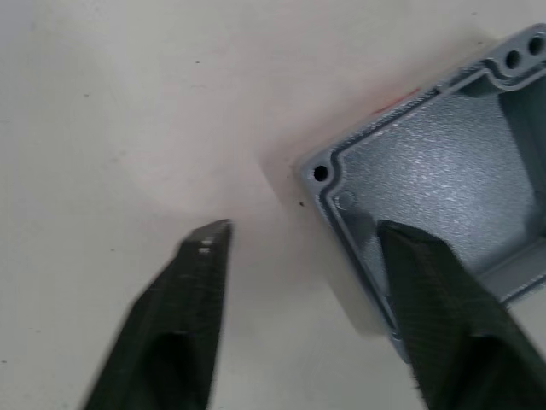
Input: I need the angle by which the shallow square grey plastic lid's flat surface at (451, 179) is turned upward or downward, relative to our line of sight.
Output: 8 deg downward
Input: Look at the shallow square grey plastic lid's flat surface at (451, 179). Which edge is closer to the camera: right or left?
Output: The left edge
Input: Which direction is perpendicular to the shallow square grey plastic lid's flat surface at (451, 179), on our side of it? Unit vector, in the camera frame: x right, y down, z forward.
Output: x=0.12, y=0.18, z=-0.98
